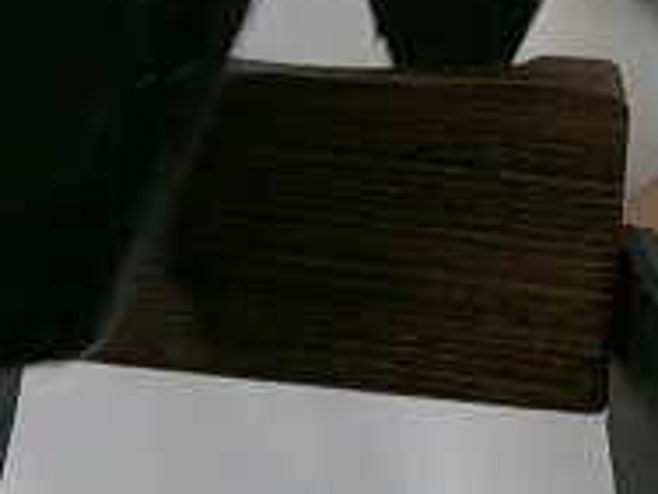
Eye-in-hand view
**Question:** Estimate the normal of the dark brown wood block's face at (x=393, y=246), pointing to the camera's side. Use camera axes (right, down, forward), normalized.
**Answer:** (-0.15, 0.14, -0.98)

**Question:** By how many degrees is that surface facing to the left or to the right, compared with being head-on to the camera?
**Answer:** left by 6°

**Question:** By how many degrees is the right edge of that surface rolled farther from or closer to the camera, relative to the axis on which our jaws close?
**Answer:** closer by 7°

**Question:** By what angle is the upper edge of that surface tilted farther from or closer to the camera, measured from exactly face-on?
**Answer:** closer by 8°

